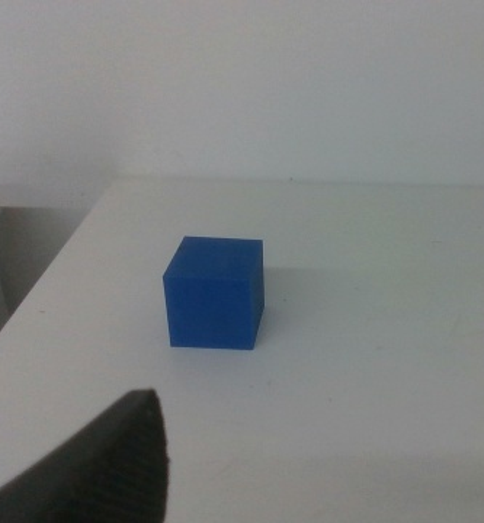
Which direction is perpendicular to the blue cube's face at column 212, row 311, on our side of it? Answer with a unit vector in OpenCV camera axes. (-0.13, 0.58, -0.81)
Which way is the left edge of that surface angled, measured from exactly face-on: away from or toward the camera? Away
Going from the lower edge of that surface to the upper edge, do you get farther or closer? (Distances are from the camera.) Closer
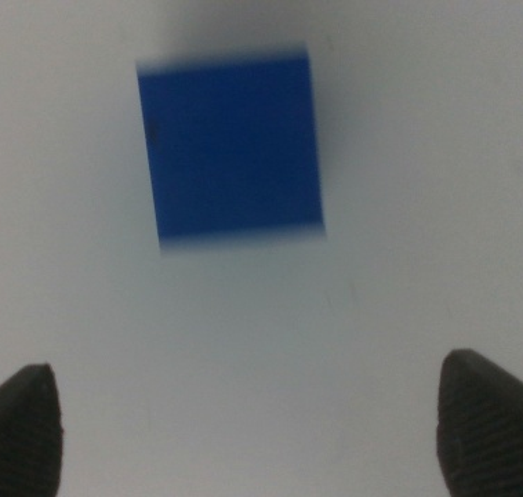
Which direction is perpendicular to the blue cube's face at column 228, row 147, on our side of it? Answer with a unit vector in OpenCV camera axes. (0.03, 0.13, -0.99)
